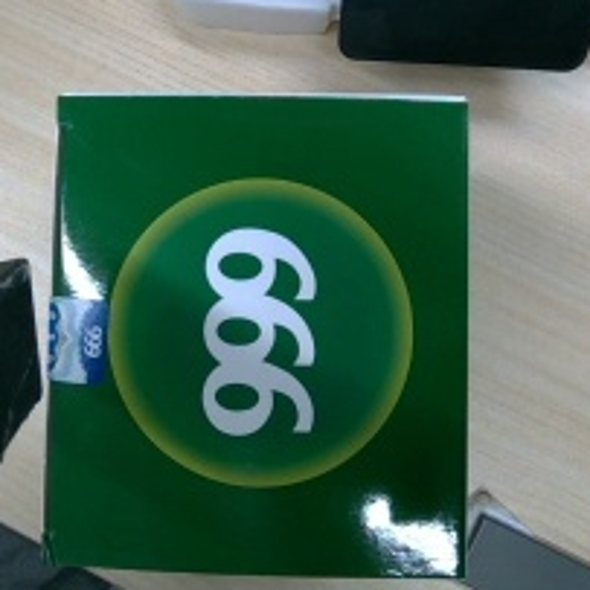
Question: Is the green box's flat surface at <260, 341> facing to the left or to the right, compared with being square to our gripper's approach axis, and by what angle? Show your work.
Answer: Normal (right, down, forward): (0.02, 0.04, -1.00)
Fingers: (-0.05, -0.39, 0.92)
Result: 2 deg to the left

